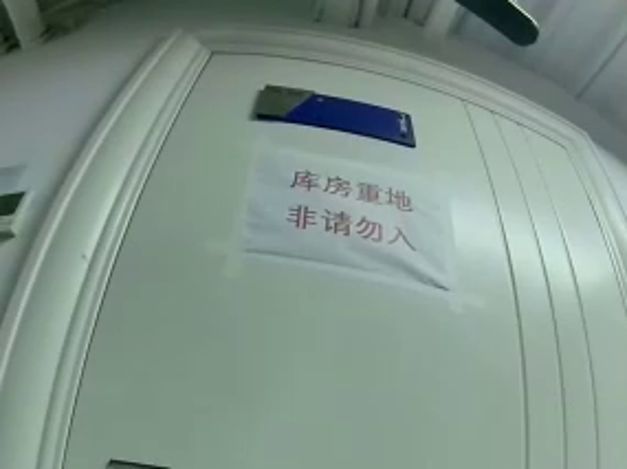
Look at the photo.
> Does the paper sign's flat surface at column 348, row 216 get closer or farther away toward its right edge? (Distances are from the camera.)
Farther away.
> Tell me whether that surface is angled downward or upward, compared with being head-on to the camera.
Upward.
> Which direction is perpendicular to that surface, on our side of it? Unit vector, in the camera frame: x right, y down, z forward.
[0.16, -0.65, -0.74]
